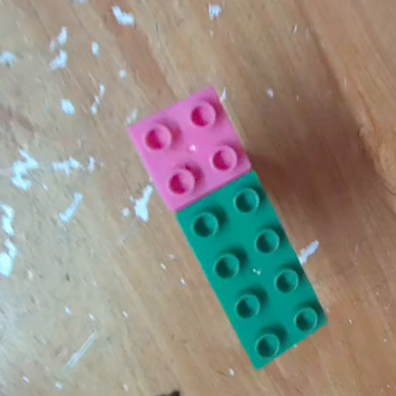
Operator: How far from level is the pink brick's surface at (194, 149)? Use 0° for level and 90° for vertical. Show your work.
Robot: Normal (right, down, forward): (-0.01, 0.08, -1.00)
Up: (0.02, 0.15, -0.99)
Result: 4 deg
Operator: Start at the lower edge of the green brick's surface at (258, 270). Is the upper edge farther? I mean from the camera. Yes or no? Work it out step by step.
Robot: Normal (right, down, forward): (-0.02, 0.16, -0.99)
Result: no
